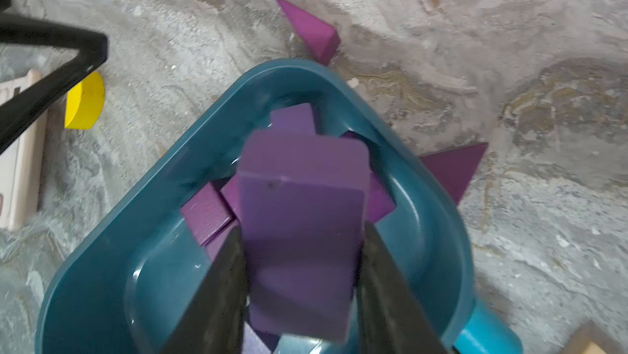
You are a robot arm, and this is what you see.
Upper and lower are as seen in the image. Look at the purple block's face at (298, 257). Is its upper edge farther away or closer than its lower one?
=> Closer.
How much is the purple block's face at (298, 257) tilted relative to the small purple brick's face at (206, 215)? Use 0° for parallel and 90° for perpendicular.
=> 38°.
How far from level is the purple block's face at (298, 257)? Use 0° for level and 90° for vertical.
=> 39°.
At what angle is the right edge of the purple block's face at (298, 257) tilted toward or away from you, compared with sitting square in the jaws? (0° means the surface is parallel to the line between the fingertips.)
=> Toward me by 5°.
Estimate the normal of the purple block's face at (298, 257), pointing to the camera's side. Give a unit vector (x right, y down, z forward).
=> x=-0.06, y=0.68, z=-0.73
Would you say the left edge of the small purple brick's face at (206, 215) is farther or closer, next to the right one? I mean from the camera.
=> Farther.
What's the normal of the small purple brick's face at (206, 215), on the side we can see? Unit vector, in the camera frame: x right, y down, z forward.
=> x=-0.22, y=0.09, z=-0.97
